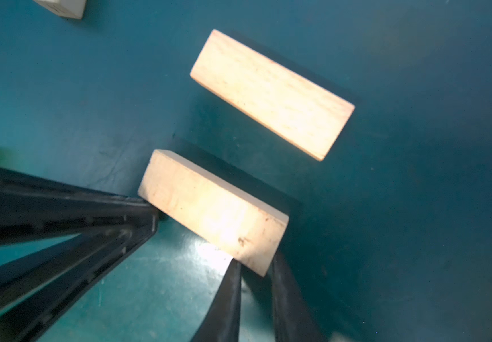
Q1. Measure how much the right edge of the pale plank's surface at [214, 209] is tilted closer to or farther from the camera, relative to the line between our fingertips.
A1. closer by 14°

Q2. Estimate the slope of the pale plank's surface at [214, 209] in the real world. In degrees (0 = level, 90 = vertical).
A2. 0°

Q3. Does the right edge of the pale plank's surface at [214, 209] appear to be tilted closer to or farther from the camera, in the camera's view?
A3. closer

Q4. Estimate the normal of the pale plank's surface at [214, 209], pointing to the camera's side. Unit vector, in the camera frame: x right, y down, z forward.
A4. x=-0.27, y=0.01, z=-0.96

